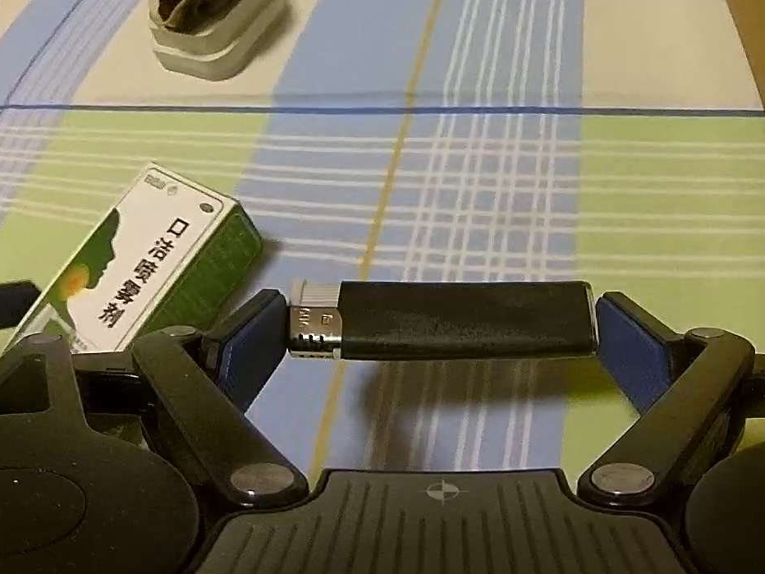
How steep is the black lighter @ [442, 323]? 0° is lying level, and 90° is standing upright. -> 11°.
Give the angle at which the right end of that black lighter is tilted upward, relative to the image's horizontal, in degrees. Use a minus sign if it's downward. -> 1
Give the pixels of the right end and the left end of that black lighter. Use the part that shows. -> [596, 317] and [287, 322]
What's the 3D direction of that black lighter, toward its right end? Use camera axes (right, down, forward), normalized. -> (1.00, -0.01, -0.06)
